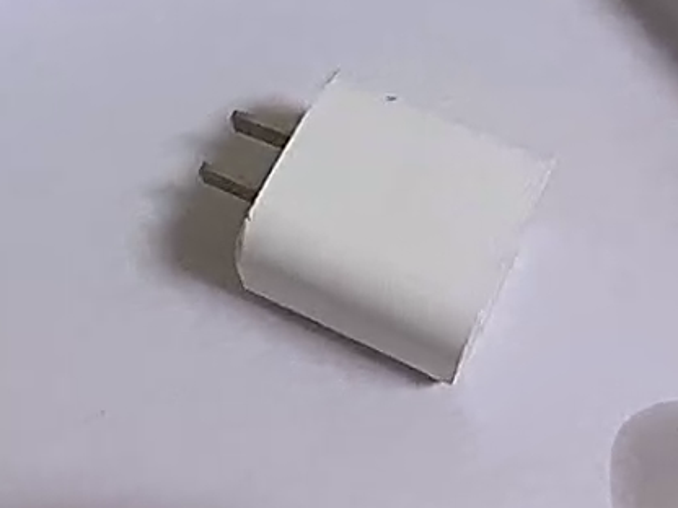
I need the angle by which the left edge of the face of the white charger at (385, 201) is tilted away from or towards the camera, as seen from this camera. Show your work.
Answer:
Normal (right, down, forward): (-0.01, -0.36, -0.93)
Result: 2° towards.
